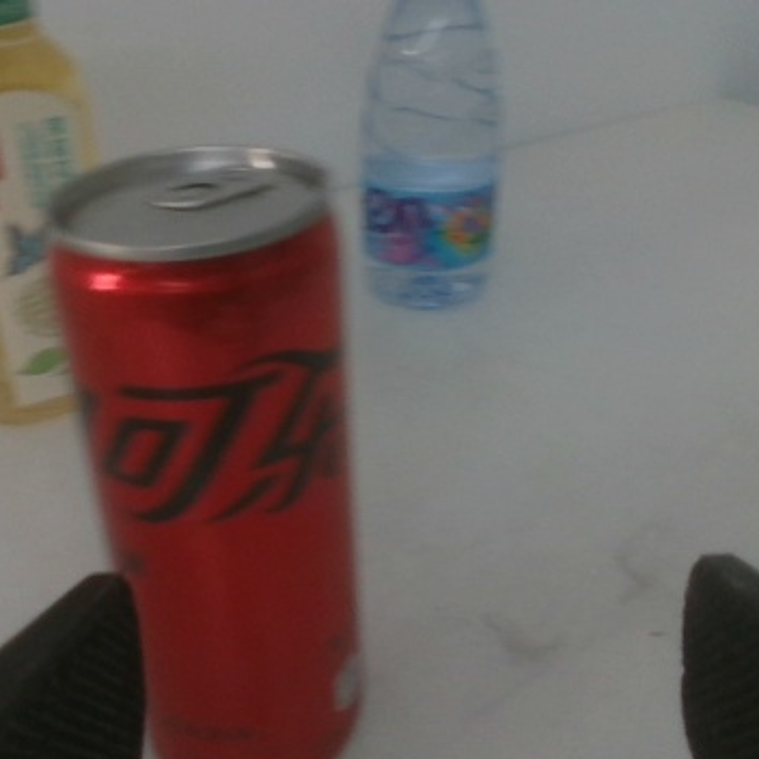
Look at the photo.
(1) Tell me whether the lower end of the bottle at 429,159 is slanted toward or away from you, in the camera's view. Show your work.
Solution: Ends: lower 432,307; upper 426,0
Axis, upper to lower (right, down, forward): x=0.04, y=0.91, z=0.41
Result: Away
